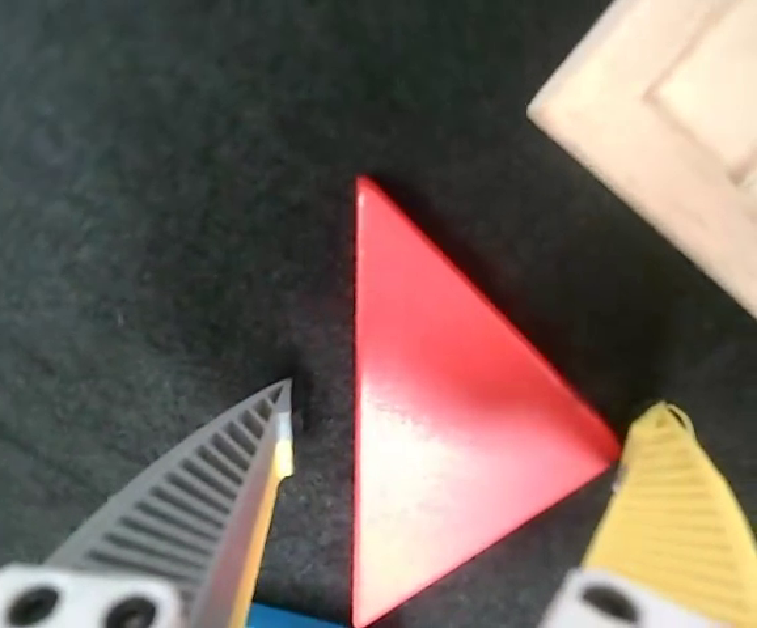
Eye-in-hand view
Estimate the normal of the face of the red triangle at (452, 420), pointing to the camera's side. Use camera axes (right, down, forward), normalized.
x=0.05, y=0.43, z=-0.90
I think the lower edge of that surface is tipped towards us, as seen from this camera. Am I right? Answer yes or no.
no
